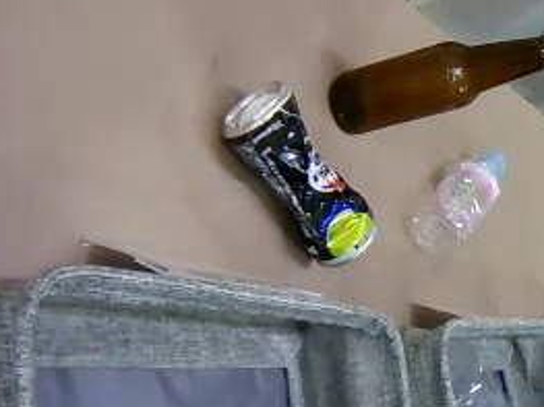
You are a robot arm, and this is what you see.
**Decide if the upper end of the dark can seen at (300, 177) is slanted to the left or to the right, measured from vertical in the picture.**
left

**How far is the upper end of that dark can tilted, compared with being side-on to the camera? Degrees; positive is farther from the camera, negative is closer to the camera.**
-29

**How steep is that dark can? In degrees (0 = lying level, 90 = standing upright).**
2 degrees

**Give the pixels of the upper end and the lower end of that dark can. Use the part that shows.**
(244, 97) and (358, 255)

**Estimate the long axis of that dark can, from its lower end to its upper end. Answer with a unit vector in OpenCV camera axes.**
[-0.55, -0.68, -0.49]

